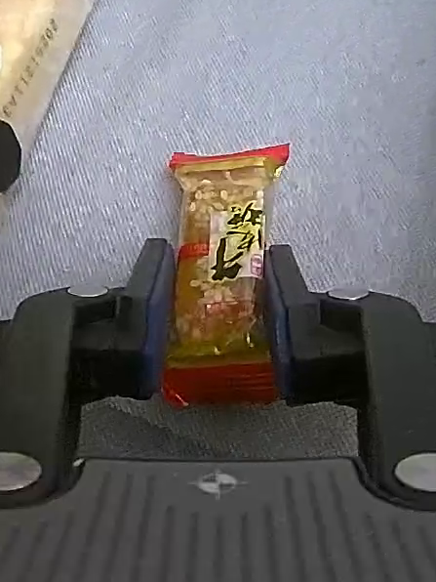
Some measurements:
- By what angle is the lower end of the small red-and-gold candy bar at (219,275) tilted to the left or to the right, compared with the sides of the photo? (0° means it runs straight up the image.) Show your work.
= Ends: lower (216,408); upper (221,142)
Result: 1° left
